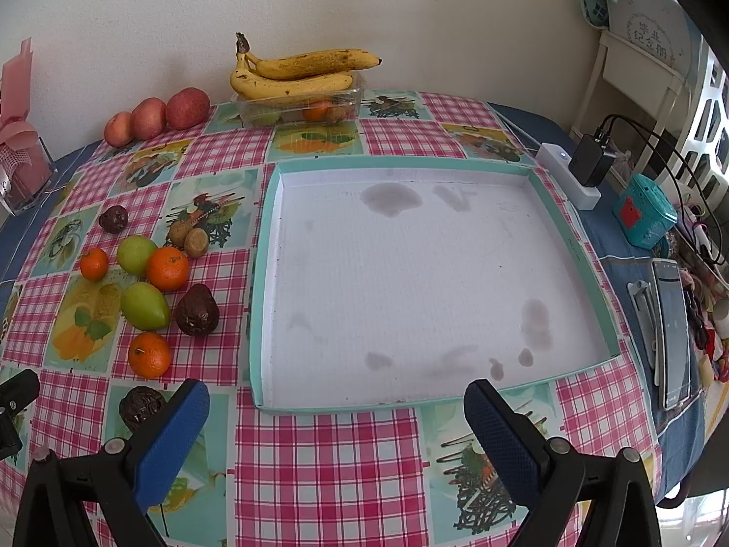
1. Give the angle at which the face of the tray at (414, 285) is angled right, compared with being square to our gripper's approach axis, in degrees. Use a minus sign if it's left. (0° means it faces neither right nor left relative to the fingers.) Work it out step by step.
Normal (right, down, forward): x=0.05, y=-0.55, z=-0.83
Fingers: x=-0.10, y=-0.19, z=0.98
Result: -3
